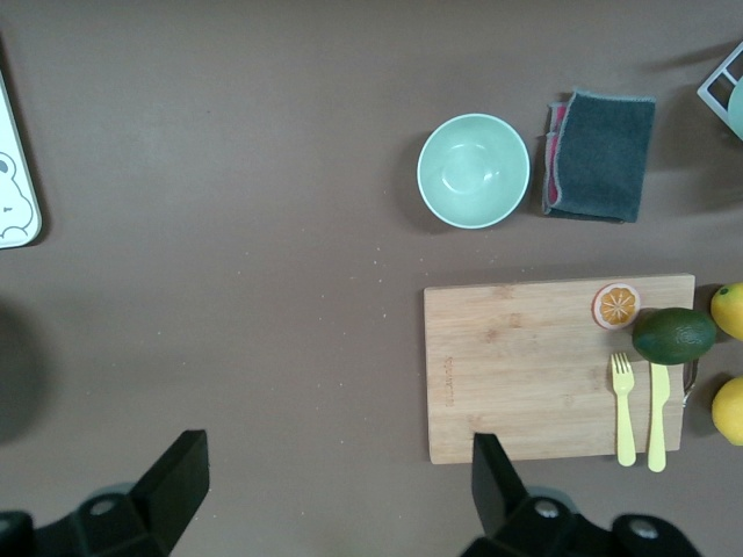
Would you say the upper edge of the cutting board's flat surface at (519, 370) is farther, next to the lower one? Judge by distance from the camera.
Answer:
no
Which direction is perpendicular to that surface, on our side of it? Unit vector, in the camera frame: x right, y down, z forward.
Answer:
(-0.02, 0.19, -0.98)
